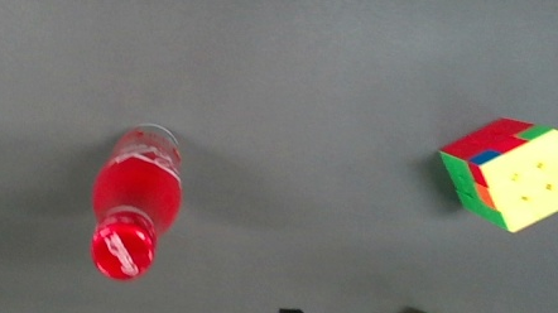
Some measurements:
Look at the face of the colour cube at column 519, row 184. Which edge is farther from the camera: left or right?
right
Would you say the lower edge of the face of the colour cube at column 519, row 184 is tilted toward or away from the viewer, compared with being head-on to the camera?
away
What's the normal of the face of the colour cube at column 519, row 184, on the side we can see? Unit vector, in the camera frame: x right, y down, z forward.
x=0.22, y=0.19, z=-0.96
